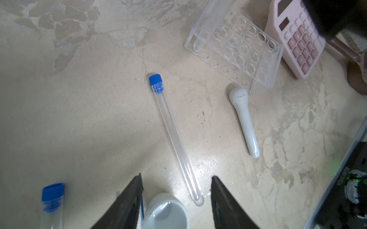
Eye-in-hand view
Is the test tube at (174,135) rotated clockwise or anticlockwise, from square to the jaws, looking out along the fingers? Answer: anticlockwise
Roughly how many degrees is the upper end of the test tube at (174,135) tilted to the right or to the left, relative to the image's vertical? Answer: 20° left
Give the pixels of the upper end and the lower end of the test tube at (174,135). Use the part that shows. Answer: (152,75) and (200,206)
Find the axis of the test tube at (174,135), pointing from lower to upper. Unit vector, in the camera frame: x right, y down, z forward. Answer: [-0.37, -0.93, -0.01]
